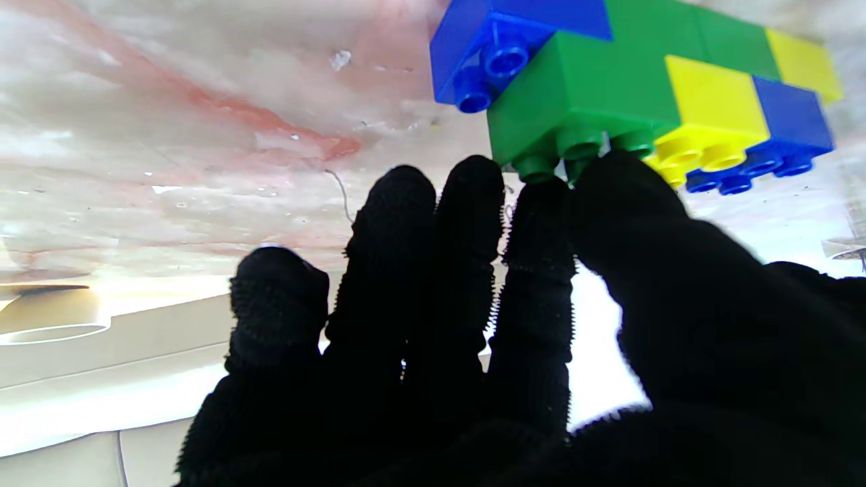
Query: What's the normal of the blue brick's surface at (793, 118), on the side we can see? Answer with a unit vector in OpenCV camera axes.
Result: [0.34, -0.21, -0.92]
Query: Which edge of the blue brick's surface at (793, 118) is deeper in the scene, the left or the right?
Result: Right.
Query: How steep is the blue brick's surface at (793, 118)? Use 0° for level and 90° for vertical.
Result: 89 degrees.
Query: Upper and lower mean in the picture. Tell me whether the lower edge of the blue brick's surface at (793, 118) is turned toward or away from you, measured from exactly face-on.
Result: Toward.
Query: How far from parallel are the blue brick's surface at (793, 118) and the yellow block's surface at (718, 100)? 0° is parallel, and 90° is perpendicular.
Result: 1 degree.
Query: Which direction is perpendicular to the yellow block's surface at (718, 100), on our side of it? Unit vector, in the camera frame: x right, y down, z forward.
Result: [0.32, -0.23, -0.92]
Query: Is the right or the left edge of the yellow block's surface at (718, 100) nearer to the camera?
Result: Left.
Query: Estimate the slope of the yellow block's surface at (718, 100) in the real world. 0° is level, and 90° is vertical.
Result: 90 degrees.
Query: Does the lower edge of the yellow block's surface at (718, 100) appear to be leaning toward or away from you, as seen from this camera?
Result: Toward.
